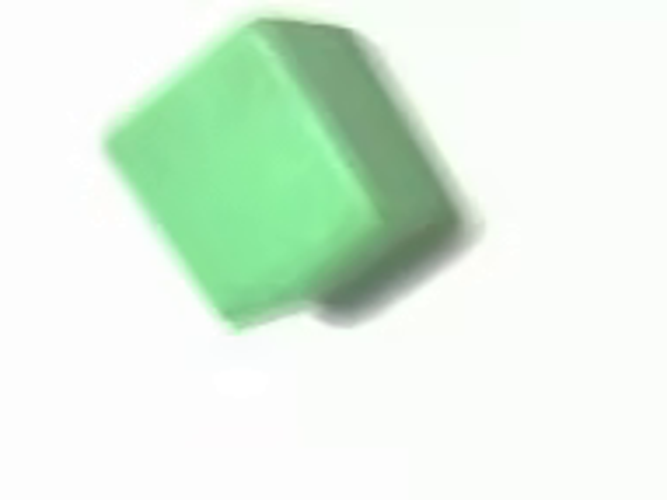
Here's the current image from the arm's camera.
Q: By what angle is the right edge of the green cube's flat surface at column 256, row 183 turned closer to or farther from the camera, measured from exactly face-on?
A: 24 degrees closer
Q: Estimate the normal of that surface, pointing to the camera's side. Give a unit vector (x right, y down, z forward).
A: x=-0.36, y=0.08, z=-0.93
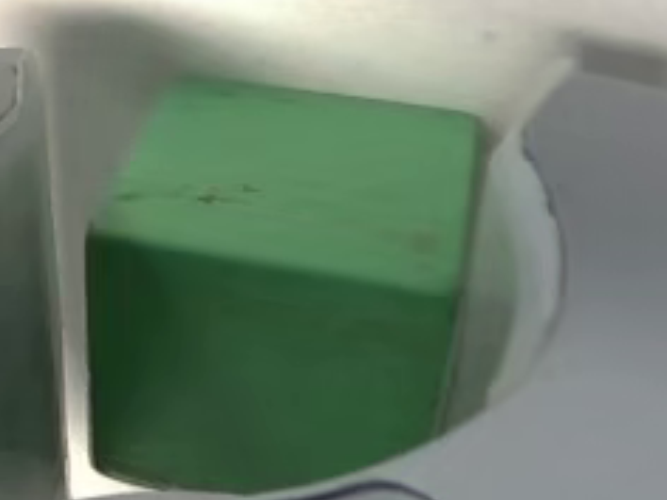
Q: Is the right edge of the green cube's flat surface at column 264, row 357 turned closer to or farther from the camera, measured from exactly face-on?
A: closer
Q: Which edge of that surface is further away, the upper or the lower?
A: lower
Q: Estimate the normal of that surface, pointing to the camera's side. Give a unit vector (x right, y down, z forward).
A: x=-0.12, y=0.48, z=-0.87
